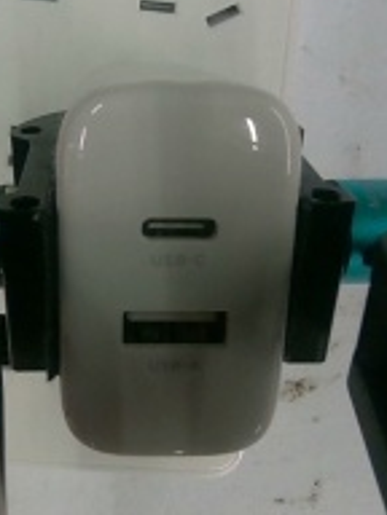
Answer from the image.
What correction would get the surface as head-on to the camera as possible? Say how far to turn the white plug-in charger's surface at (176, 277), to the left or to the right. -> Turn it left by 5 degrees.
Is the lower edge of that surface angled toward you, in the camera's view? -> No.
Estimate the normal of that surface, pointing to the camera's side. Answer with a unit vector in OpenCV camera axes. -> (0.11, 0.33, -0.94)
